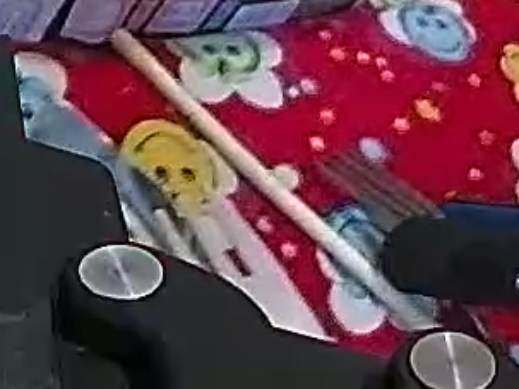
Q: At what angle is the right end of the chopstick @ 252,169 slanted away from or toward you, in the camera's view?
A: 5° toward
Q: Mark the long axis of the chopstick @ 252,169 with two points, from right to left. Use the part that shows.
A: 392,302 and 112,34
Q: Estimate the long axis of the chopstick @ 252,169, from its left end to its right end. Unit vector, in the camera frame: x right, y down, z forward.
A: [0.72, 0.70, -0.06]
